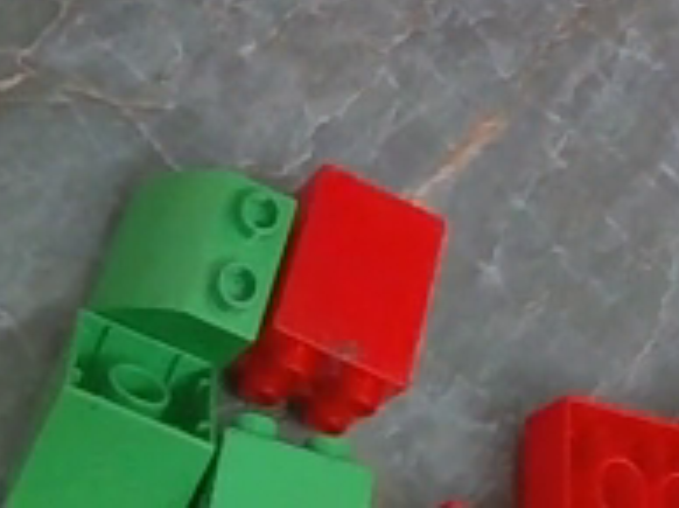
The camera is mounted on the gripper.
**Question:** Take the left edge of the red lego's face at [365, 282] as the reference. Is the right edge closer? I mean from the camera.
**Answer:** no

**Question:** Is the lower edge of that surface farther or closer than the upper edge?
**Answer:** closer

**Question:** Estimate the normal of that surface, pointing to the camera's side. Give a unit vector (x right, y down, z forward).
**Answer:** [0.38, -0.32, -0.87]

